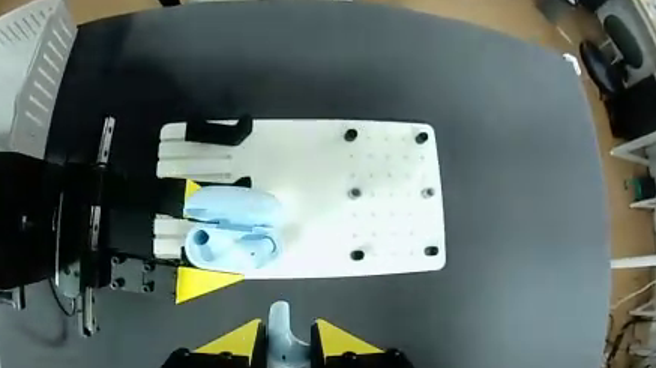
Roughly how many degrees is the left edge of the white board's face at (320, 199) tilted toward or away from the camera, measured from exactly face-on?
toward the camera by 8°

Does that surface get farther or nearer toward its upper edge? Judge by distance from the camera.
farther

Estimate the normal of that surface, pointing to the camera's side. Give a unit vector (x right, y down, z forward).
(0.15, -0.22, -0.96)

